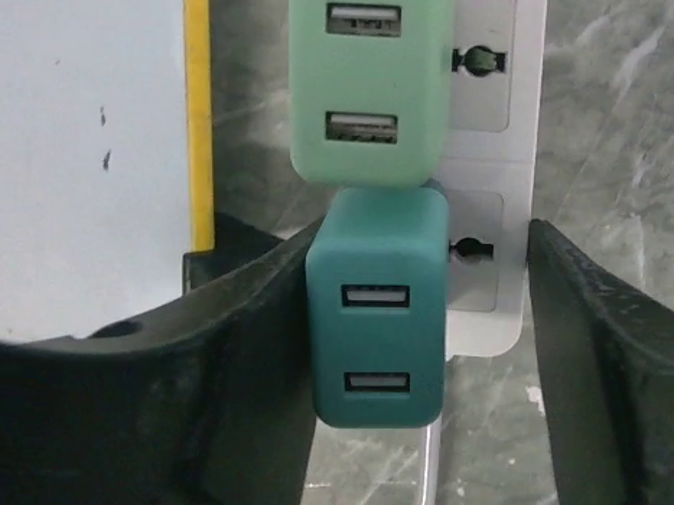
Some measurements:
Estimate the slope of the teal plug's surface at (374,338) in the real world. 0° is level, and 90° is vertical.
5°.
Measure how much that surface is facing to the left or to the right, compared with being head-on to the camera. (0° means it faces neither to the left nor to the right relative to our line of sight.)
Left by 6°.
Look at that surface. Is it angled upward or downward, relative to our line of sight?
Down.
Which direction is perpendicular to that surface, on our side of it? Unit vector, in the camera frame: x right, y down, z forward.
(-0.16, 0.35, -0.92)
